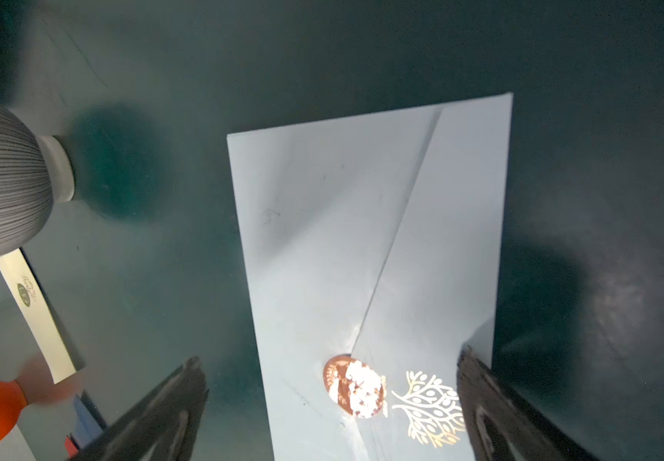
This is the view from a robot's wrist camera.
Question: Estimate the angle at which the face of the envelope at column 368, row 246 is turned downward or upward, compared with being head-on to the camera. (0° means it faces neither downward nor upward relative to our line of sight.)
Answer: Down by 17 degrees

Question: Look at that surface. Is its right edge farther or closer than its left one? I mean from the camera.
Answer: Closer

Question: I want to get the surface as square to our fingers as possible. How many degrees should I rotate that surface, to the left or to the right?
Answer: Turn it right by 26 degrees

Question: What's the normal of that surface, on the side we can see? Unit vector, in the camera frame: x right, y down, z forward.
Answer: x=-0.42, y=0.23, z=-0.88

